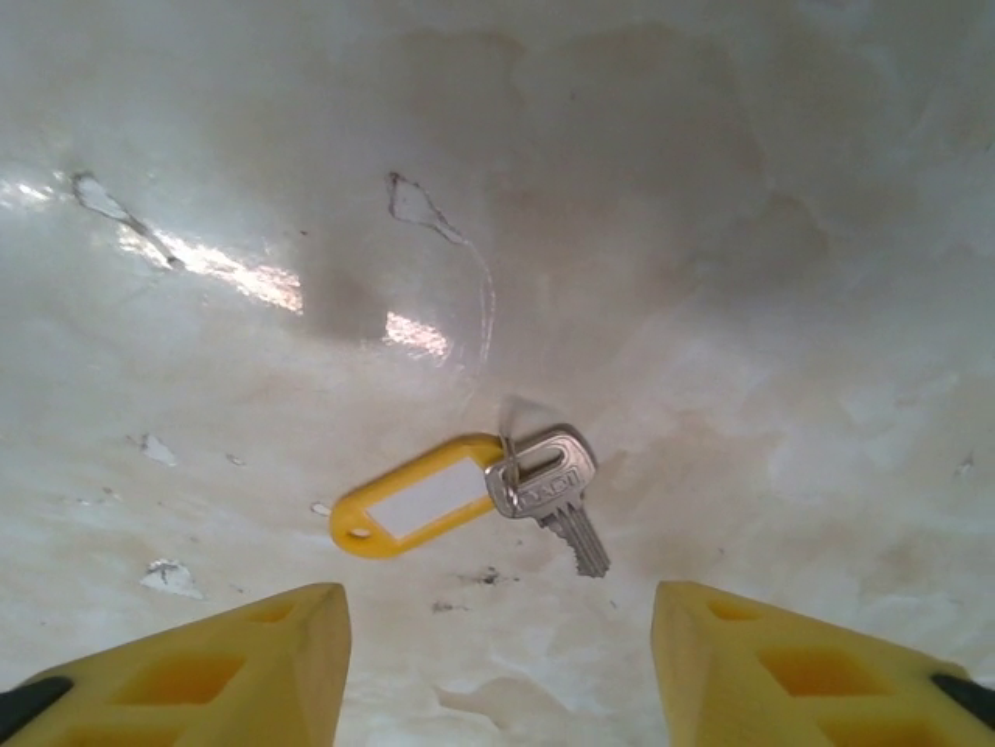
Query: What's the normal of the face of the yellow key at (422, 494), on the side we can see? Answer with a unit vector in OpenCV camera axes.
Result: (0.12, 0.58, -0.81)
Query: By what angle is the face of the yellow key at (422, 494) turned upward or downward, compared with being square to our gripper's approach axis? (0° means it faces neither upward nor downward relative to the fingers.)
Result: Down by 10 deg
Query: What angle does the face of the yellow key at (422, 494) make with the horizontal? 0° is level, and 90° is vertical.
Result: 3 deg
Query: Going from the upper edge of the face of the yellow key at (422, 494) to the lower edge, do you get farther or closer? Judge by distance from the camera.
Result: Farther
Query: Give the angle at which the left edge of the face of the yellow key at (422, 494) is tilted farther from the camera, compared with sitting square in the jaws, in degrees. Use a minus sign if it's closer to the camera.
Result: -7
